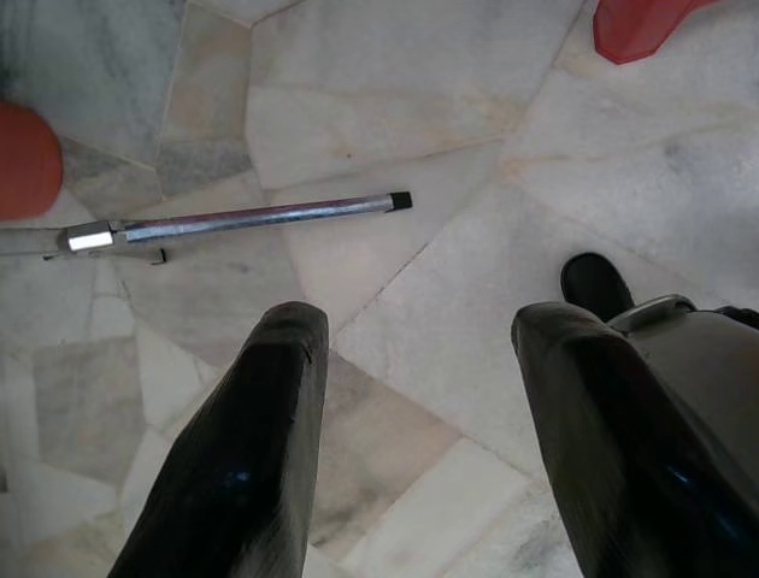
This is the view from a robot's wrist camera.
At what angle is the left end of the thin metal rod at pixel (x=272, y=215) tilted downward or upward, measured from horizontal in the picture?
downward by 7 deg
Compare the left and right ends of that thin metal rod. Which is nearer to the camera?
the left end
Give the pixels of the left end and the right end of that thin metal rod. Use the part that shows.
(x=116, y=234) and (x=410, y=199)
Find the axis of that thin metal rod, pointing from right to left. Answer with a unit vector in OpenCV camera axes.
(-0.79, 0.20, -0.58)
